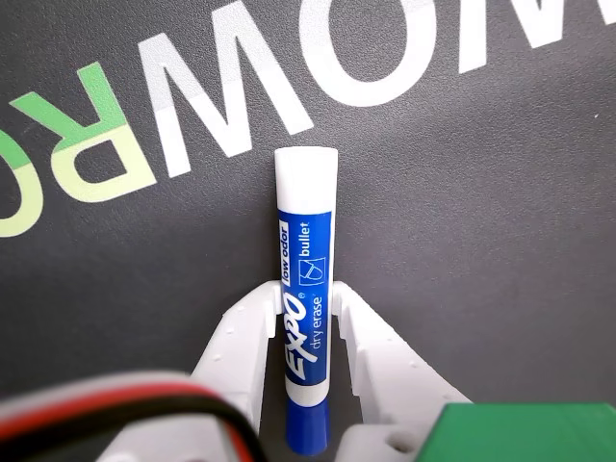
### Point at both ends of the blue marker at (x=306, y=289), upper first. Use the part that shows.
(x=307, y=146) and (x=305, y=454)

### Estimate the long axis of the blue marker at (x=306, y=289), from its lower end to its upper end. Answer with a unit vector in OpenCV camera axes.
x=0.01, y=-0.93, z=-0.37

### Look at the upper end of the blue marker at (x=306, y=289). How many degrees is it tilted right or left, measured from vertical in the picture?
0 degrees

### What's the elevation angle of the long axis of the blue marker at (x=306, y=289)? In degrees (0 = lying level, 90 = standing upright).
3 degrees

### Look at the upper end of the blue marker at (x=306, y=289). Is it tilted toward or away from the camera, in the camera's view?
toward the camera

